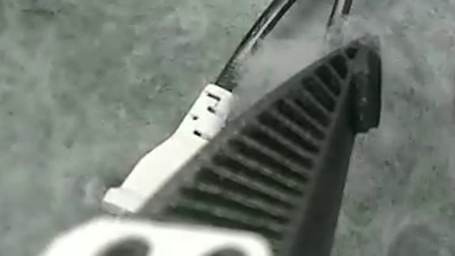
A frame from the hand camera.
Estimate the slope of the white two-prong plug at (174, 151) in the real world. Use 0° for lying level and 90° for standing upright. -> 1°.
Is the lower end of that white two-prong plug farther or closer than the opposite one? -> Closer.
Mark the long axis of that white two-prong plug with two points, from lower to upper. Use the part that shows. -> (112, 215) and (230, 93)
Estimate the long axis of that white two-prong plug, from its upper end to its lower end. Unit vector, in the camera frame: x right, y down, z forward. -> [-0.65, 0.71, -0.28]
